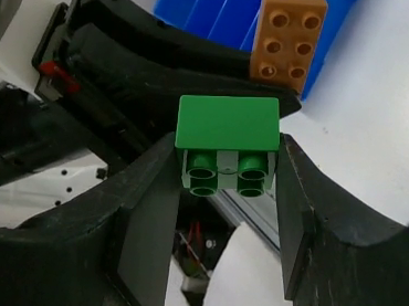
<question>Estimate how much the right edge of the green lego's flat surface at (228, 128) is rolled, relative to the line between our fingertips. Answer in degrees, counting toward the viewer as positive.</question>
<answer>-3</answer>
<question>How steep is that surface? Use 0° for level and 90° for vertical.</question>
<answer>51 degrees</answer>
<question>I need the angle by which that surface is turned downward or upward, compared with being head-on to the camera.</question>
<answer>35 degrees up</answer>
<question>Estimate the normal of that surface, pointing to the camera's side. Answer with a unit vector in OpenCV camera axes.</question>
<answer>(-0.04, -0.52, -0.85)</answer>
